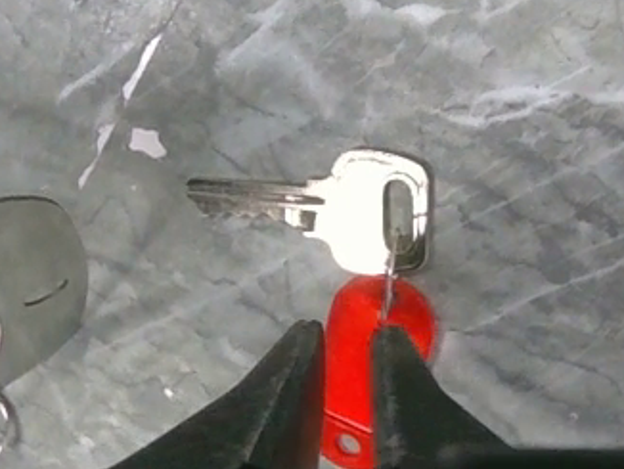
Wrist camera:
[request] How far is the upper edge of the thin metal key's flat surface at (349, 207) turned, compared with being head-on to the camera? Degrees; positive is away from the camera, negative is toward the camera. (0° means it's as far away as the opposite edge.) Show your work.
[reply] Normal (right, down, forward): [-0.39, 0.31, -0.86]
Result: -18
